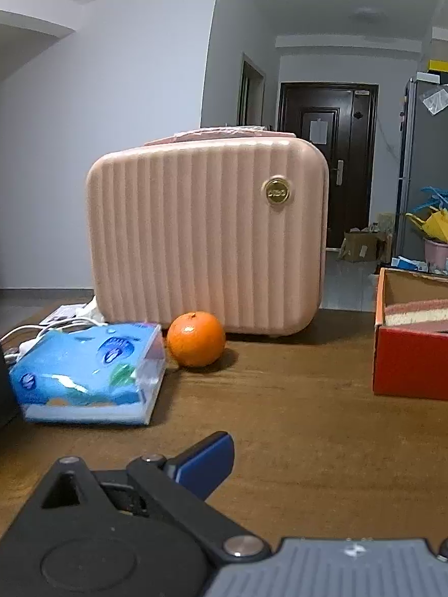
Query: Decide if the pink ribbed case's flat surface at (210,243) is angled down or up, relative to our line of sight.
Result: down
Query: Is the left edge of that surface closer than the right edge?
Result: no
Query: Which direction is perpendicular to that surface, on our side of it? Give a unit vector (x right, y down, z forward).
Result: x=-0.29, y=0.31, z=-0.90
